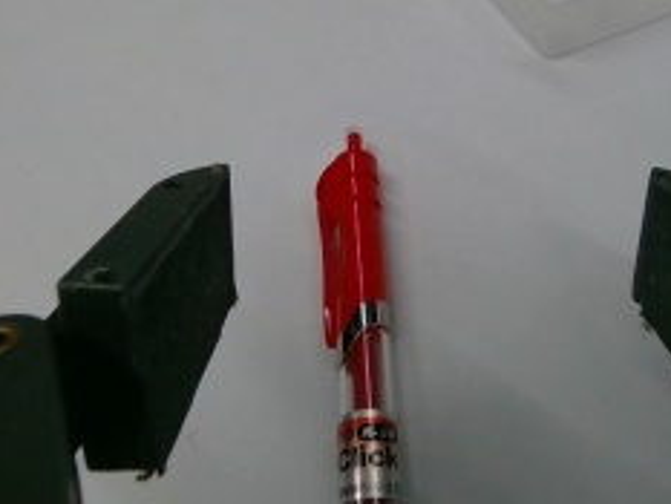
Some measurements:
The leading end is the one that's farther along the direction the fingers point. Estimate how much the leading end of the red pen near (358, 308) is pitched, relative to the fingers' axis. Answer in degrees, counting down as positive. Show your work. Ends: upper (341, 134); lower (376, 503)
Axis, lower to upper (right, down, forward): (-0.07, -0.85, 0.51)
Fingers: (0.05, -0.44, 0.89)
Result: -33
